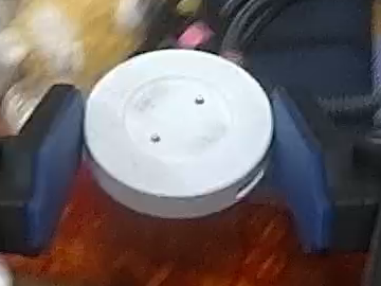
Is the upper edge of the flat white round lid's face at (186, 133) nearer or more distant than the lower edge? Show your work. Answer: Normal (right, down, forward): [-0.06, -0.52, -0.85]
Result: more distant
